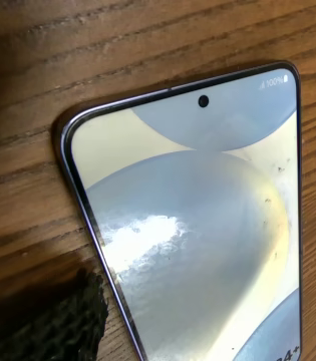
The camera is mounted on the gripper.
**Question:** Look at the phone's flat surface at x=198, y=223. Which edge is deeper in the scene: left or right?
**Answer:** right

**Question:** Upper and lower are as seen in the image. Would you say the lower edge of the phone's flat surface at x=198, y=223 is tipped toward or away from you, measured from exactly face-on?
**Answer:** away

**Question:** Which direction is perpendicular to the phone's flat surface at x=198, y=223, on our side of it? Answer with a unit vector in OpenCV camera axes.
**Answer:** x=0.43, y=0.32, z=-0.85

